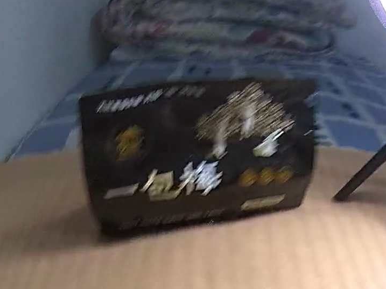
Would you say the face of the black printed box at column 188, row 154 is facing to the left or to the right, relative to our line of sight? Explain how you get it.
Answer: Normal (right, down, forward): x=0.17, y=0.09, z=-0.98
Result: to the right
